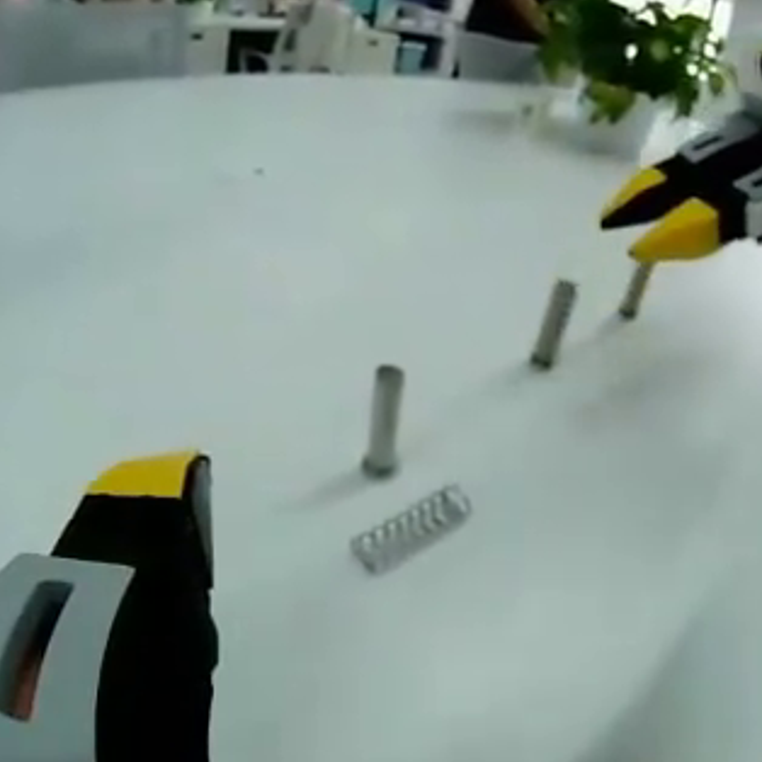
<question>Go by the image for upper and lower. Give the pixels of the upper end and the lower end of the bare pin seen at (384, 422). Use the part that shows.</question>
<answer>(391, 364) and (378, 479)</answer>
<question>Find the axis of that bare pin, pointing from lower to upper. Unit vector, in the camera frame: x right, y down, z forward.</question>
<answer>[0.10, -0.74, -0.67]</answer>
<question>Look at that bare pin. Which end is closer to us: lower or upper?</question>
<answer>Upper</answer>
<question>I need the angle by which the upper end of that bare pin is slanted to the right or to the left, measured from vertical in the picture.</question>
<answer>7° right</answer>
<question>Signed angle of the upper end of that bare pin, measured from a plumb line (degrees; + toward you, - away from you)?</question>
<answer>1</answer>
